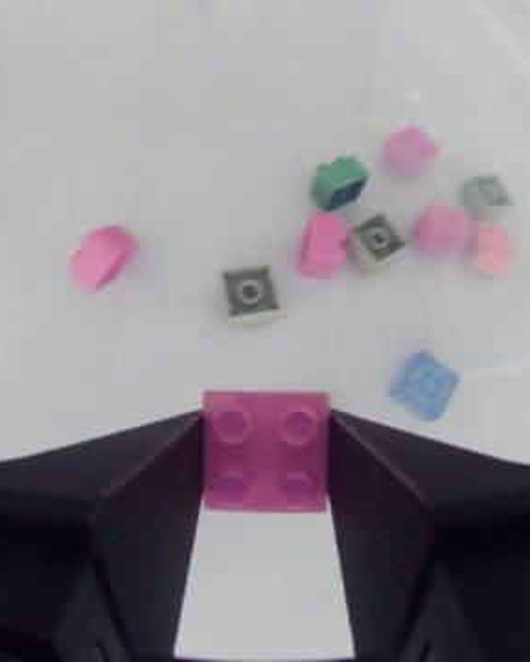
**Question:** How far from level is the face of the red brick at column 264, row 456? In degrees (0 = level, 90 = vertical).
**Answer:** 16°.

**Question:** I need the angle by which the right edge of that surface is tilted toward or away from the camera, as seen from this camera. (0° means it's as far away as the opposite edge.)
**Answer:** Toward the camera by 4°.

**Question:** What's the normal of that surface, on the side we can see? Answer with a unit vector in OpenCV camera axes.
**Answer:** x=-0.06, y=-0.03, z=-1.00

